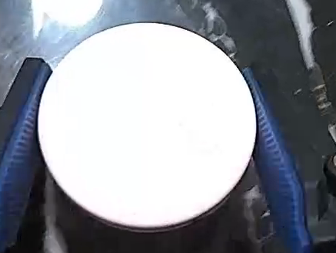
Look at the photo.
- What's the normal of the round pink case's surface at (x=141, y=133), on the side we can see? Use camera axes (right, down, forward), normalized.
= [0.07, -0.26, -0.96]
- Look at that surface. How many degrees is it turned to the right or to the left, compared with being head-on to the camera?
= 1 degree right.
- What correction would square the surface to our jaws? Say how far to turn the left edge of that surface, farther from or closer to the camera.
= 0 degrees.
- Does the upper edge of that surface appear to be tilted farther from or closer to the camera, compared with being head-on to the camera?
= Farther.
